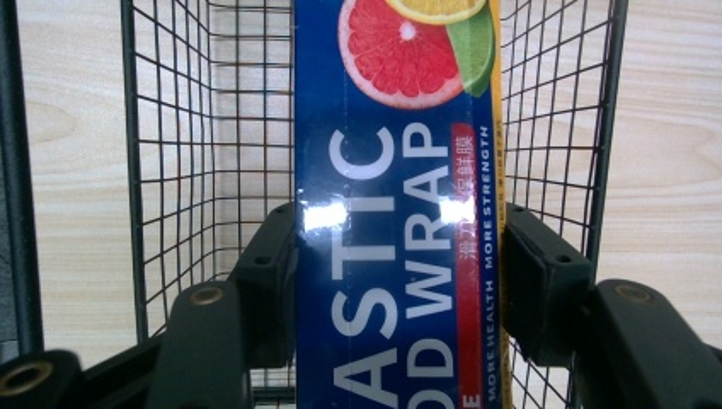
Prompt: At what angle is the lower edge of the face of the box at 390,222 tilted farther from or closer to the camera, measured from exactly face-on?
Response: 0 deg.

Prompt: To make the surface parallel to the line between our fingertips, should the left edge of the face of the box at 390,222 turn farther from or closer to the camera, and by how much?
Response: Turn it closer to the camera by 2 deg.

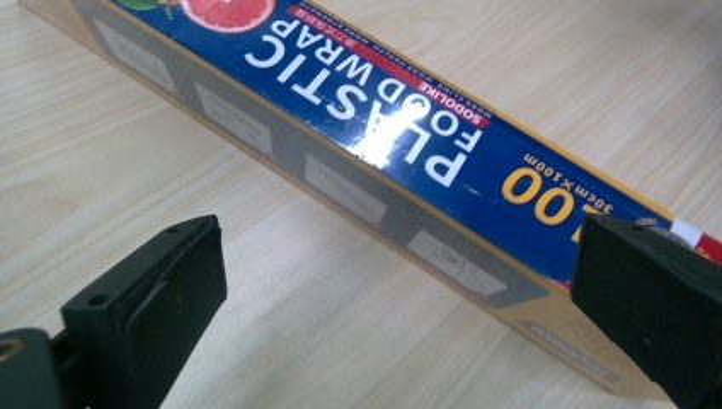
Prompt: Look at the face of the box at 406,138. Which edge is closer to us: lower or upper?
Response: Lower.

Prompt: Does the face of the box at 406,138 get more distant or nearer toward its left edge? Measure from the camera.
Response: Nearer.

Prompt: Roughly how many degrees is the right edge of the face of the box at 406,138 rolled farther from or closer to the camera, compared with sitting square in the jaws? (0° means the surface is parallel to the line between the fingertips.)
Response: Farther by 7 deg.

